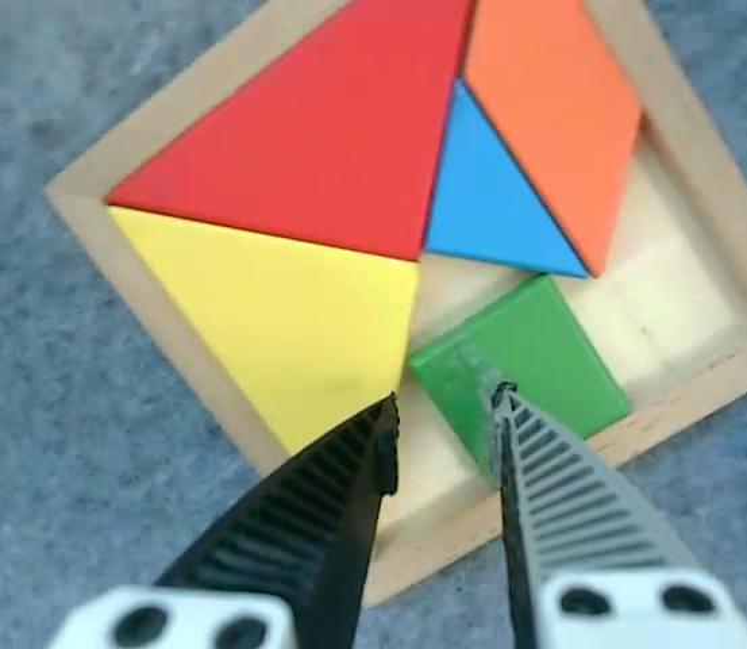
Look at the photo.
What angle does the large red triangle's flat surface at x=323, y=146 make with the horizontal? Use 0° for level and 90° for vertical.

2 degrees

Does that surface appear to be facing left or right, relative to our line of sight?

Left

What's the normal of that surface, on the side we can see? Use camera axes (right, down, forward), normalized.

x=-0.19, y=0.19, z=-0.96

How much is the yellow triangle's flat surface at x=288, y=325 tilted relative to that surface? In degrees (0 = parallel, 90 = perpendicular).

1 degree

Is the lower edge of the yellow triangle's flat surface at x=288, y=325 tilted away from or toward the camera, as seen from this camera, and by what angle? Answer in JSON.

{"direction": "away", "degrees": 13}

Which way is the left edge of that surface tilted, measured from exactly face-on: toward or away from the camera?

Away

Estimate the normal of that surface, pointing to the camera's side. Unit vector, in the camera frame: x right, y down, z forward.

x=-0.19, y=0.21, z=-0.96

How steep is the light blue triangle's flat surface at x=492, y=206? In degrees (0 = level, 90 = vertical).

1 degree

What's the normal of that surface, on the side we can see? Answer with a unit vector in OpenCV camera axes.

x=-0.17, y=0.20, z=-0.97

